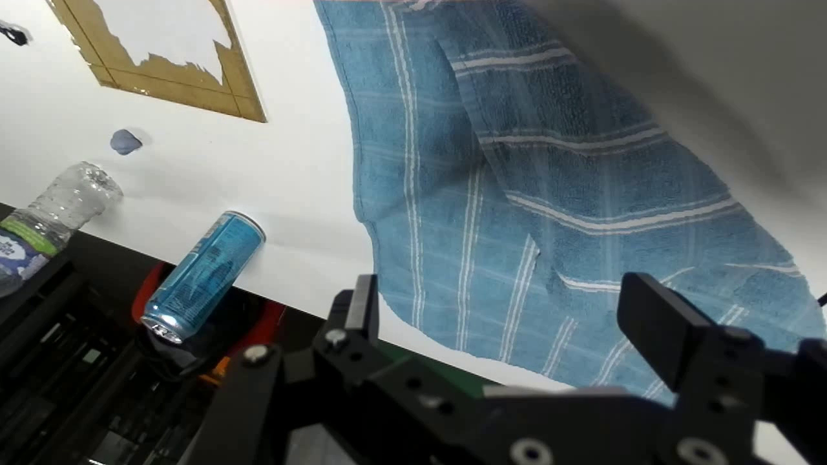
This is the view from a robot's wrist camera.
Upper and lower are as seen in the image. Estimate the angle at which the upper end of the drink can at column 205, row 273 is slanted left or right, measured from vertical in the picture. 38 degrees right
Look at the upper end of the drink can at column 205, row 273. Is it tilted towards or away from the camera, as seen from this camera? Away
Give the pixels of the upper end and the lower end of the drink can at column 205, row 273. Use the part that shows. column 249, row 218 and column 158, row 335
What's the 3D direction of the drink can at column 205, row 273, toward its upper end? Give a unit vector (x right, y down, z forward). (0.36, -0.75, 0.56)
